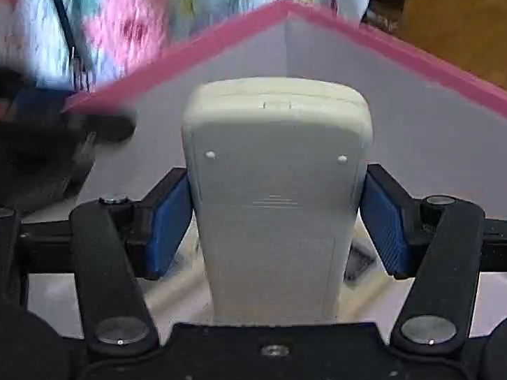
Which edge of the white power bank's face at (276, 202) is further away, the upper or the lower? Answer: the lower edge
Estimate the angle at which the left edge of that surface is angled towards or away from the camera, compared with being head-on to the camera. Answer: 0 deg
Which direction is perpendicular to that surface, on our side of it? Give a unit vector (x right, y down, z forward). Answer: (-0.03, 0.64, -0.77)
